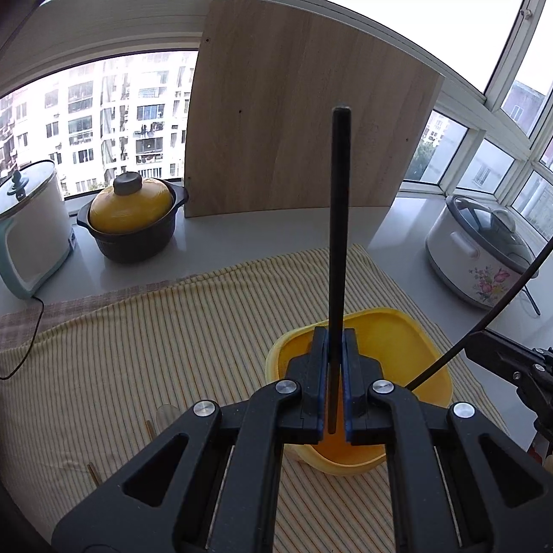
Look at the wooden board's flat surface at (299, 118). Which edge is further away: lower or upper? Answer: lower
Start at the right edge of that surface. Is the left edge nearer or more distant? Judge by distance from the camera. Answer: nearer
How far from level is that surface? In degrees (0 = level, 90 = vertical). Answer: 86°
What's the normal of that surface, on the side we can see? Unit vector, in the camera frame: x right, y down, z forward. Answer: x=0.37, y=0.68, z=-0.63
